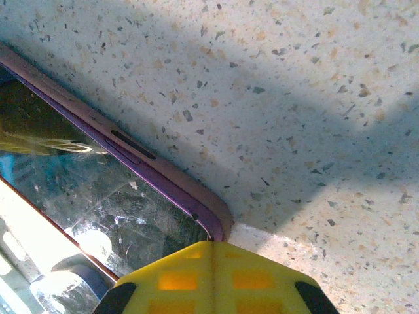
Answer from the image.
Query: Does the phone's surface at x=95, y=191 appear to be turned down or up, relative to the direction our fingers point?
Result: up
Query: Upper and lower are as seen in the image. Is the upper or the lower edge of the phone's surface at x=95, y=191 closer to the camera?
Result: upper
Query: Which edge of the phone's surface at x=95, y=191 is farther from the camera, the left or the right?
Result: left
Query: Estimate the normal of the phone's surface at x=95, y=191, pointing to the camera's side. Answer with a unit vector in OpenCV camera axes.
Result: [-0.38, 0.24, -0.89]
